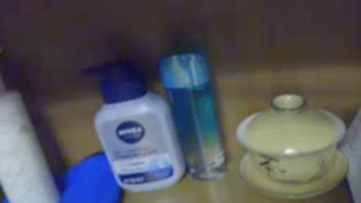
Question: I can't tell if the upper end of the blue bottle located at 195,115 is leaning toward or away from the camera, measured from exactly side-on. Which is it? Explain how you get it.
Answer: Ends: upper 179,53; lower 211,179
Axis, lower to upper (right, down, forward): [-0.22, -0.91, -0.36]
Result: toward the camera

